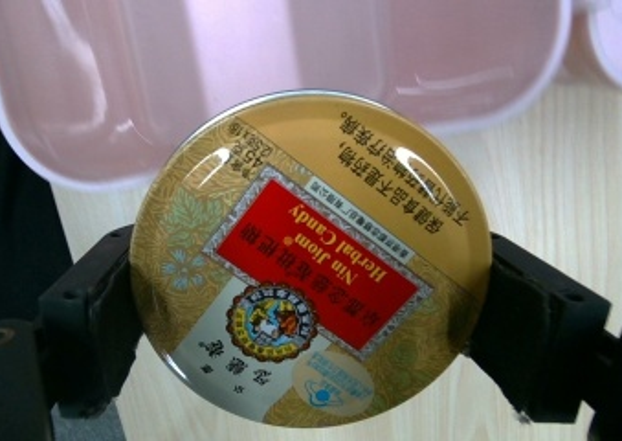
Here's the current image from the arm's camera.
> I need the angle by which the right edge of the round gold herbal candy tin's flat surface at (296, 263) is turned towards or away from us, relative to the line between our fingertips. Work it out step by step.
Normal (right, down, forward): [0.08, 0.27, -0.96]
Line between the fingertips: [0.99, 0.01, 0.13]
Result: 2 deg towards us.
